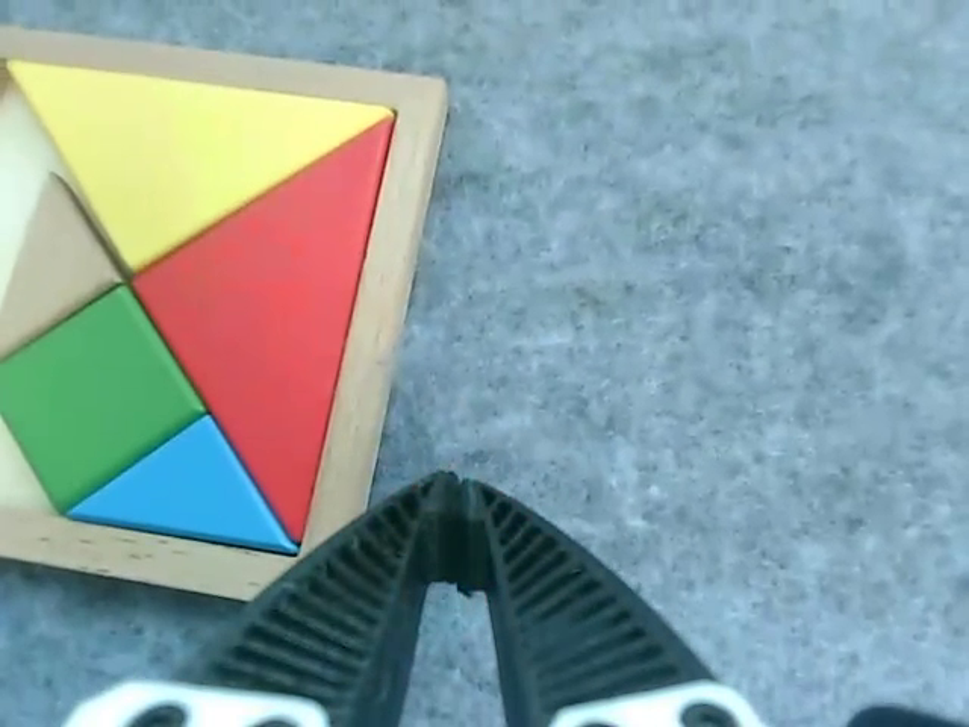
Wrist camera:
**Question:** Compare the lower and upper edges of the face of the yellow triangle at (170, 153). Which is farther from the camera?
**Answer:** The upper edge

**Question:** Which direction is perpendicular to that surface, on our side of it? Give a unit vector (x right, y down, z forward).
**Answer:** [-0.04, -0.27, -0.96]

